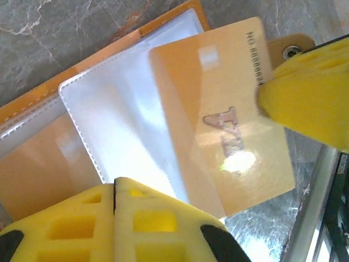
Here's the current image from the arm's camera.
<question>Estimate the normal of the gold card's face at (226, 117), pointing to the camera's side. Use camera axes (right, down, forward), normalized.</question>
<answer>x=0.30, y=0.20, z=-0.93</answer>
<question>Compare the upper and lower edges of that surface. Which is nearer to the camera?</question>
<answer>The upper edge</answer>
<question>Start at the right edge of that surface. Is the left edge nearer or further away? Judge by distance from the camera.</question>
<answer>Nearer</answer>
